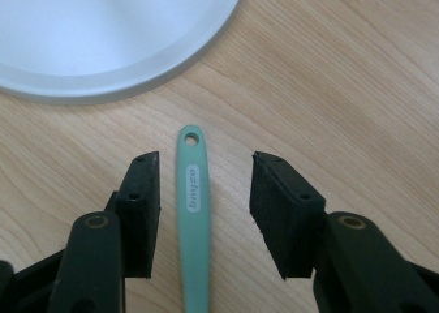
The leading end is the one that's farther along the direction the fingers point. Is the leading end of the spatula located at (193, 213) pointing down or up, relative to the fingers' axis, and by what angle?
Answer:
63° up.
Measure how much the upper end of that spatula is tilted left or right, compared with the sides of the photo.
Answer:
2° left.
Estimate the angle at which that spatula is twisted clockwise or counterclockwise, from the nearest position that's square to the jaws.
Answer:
2° counterclockwise.
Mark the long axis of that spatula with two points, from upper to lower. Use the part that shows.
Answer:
(190, 125) and (196, 312)
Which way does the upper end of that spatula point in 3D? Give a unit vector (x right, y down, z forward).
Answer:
[-0.05, -0.99, 0.15]
